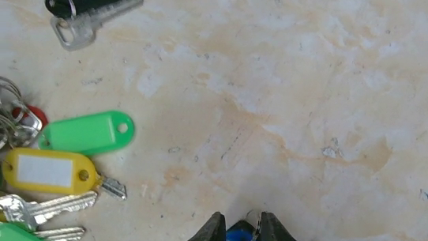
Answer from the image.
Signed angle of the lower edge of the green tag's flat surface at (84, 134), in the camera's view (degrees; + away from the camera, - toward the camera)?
-14
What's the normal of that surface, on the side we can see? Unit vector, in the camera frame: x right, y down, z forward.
[0.00, -0.28, -0.96]
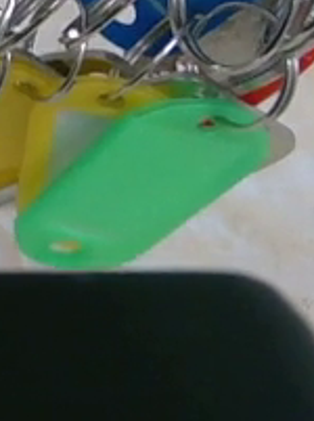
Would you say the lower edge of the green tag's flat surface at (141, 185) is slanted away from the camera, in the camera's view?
yes
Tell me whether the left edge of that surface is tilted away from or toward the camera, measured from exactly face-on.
toward
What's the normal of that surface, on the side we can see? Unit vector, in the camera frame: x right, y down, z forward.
[0.21, 0.77, -0.61]
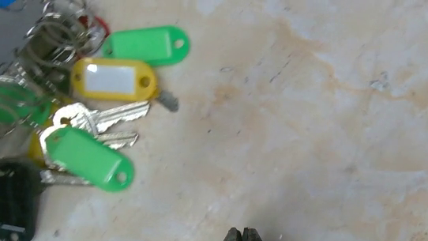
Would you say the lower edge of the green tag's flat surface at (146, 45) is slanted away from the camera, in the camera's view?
no
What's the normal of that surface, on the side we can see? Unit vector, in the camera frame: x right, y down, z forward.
[-0.09, -0.22, -0.97]
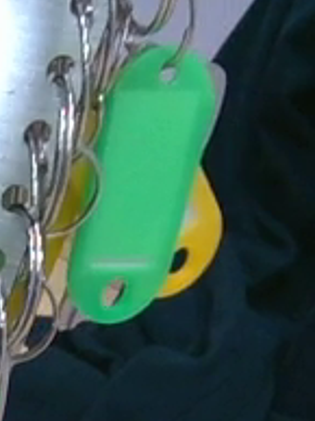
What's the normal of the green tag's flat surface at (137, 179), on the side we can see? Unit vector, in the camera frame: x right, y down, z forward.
[0.26, 0.34, -0.90]
